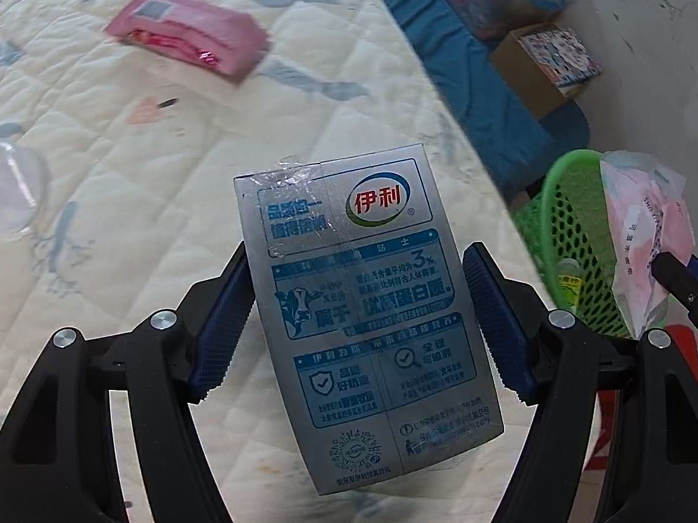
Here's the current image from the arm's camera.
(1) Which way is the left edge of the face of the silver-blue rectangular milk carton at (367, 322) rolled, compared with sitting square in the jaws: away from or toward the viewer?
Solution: toward the viewer
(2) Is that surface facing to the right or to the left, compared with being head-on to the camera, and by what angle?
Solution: 11 degrees to the right
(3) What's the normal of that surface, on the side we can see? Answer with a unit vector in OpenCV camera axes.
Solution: [0.14, -0.11, -0.98]
